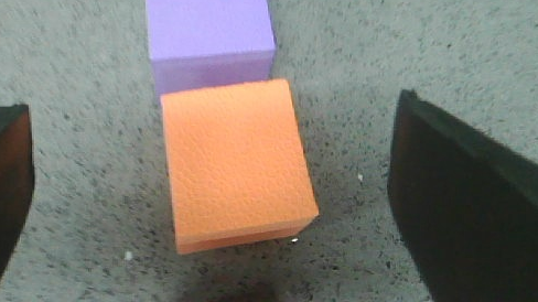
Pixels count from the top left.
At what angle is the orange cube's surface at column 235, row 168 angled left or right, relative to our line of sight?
4° right.
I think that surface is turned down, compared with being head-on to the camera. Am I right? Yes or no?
No.
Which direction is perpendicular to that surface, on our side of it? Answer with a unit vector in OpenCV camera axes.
(0.12, -0.26, -0.96)
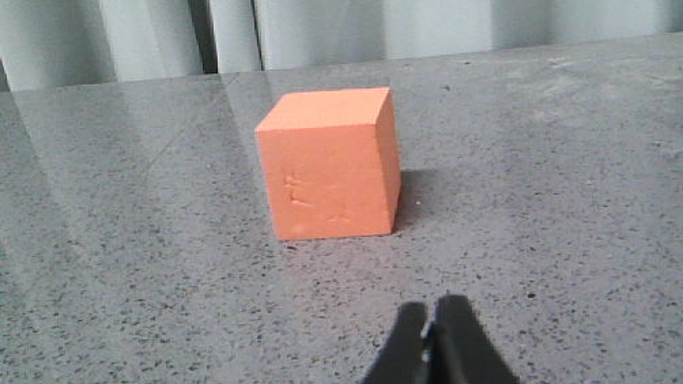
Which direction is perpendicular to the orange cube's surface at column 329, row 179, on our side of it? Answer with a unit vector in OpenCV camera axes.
(-0.15, 0.44, -0.88)
